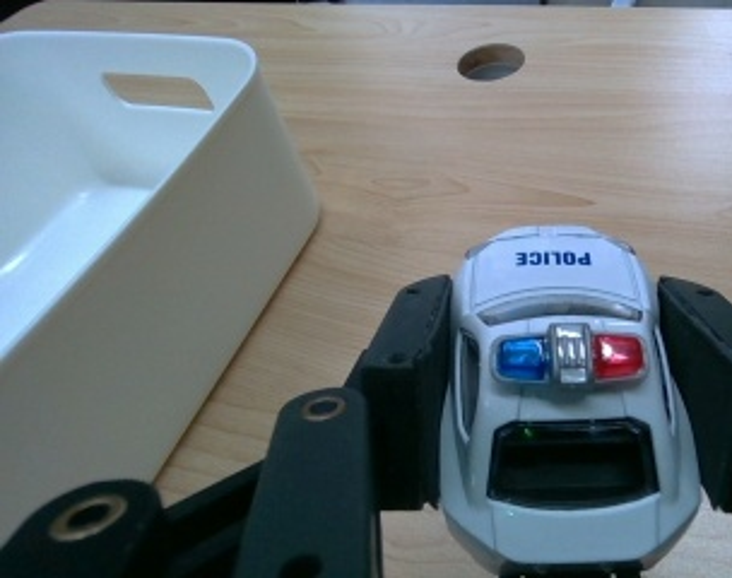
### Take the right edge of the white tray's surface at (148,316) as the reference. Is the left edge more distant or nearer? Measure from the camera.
nearer

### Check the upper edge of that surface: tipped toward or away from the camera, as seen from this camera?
toward

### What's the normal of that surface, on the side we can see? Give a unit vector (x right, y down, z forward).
[0.90, 0.24, -0.37]

